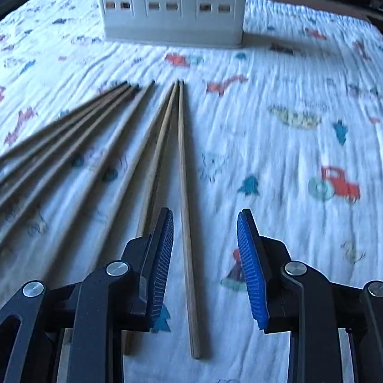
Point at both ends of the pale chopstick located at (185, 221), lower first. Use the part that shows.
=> (195, 359) and (179, 81)
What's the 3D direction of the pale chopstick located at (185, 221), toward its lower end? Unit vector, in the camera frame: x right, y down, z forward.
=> [0.06, 0.86, -0.51]
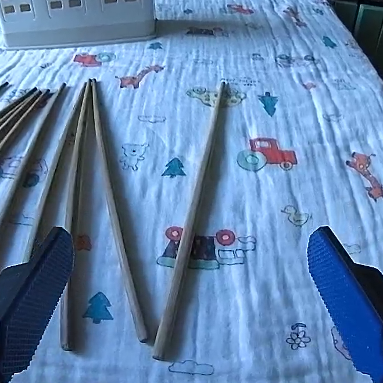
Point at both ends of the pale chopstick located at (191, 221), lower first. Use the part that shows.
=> (157, 359) and (222, 81)
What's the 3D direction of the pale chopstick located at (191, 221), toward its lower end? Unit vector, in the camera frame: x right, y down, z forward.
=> [-0.18, 0.76, -0.62]
